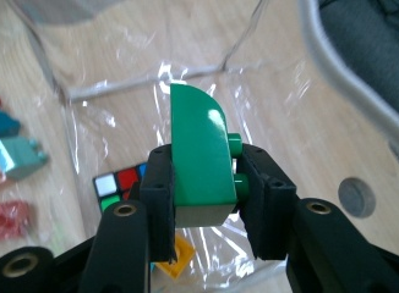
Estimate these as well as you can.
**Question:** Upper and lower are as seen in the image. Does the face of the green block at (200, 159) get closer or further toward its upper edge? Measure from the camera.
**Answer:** Further

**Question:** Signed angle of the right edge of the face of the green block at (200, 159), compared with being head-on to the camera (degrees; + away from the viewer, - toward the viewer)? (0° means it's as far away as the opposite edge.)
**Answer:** 6

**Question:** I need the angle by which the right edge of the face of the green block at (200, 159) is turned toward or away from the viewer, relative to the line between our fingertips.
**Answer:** 2 degrees away

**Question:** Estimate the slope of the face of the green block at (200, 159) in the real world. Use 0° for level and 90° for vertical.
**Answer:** 15 degrees

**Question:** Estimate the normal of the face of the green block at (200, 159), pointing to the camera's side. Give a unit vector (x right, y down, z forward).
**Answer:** [0.09, -0.52, -0.85]

